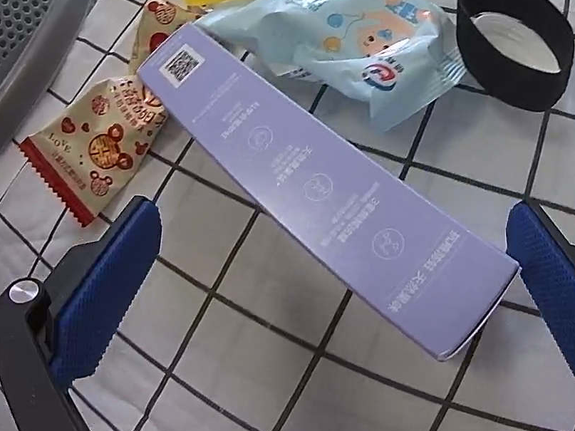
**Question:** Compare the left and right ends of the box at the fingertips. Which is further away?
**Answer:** Left.

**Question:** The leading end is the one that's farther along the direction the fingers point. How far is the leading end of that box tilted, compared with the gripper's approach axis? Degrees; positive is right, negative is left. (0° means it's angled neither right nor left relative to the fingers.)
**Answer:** -48

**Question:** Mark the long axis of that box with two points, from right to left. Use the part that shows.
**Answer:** 483,323 and 164,41

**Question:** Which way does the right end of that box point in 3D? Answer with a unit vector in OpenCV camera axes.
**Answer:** [0.65, 0.64, -0.41]

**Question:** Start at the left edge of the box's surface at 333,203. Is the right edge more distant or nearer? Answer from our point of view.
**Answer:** Nearer.

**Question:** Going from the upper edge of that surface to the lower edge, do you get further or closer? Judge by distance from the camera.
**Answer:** Closer.

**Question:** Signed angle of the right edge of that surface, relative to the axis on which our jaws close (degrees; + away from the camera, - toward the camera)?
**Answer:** -11

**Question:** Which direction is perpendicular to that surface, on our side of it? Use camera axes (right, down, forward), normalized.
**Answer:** [-0.28, -0.30, -0.91]

